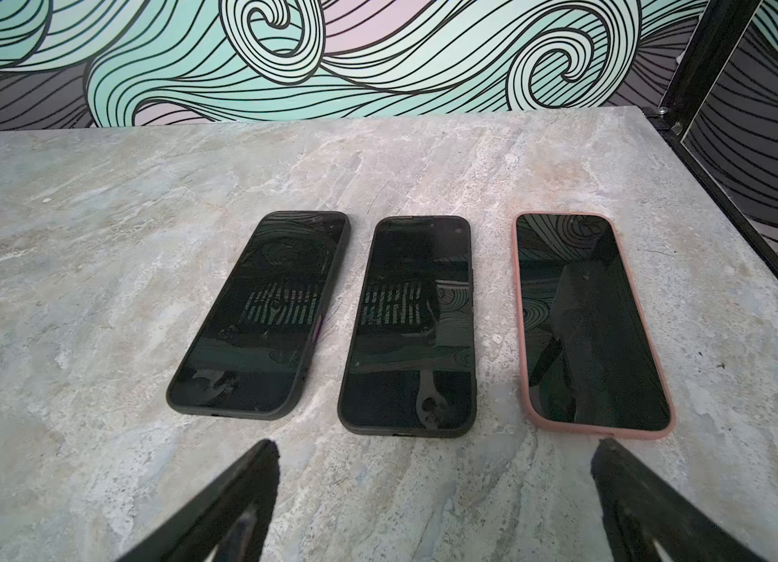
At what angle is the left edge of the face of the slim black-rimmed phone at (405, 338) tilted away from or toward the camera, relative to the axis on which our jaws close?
Away from the camera by 4°
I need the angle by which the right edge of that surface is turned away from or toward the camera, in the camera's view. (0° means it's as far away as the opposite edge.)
Toward the camera by 9°
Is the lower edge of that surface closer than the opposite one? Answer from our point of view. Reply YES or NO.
YES
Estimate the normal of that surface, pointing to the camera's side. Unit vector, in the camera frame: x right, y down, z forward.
x=-0.17, y=-0.62, z=-0.77
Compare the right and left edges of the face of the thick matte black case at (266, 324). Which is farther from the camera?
The left edge
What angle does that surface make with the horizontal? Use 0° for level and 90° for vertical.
1°
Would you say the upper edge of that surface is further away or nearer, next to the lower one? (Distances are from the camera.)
Further away
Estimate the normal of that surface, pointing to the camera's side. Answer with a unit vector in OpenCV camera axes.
x=-0.12, y=-0.62, z=-0.77
